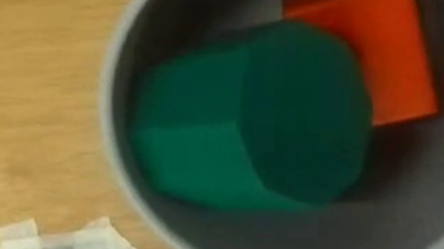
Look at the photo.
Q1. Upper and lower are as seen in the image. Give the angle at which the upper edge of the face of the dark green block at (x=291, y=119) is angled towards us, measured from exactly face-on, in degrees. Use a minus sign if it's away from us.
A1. -4

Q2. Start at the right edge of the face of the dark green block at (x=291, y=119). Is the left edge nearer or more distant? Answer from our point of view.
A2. Nearer.

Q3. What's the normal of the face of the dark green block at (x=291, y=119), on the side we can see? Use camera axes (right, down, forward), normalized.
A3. x=0.63, y=-0.05, z=-0.78

